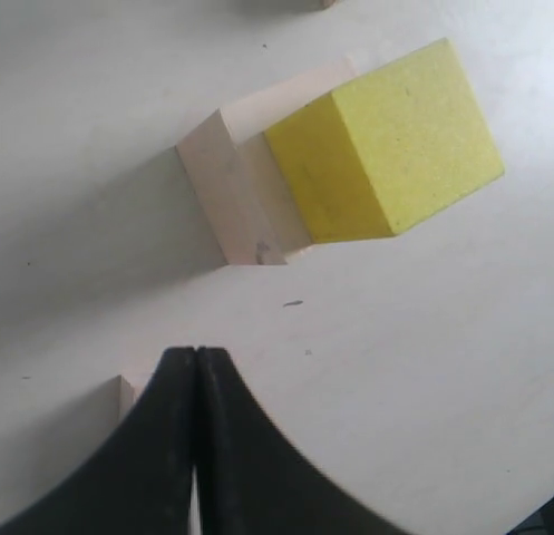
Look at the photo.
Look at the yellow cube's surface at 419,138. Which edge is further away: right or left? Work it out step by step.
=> Normal (right, down, forward): x=0.43, y=-0.03, z=-0.90
Result: the right edge
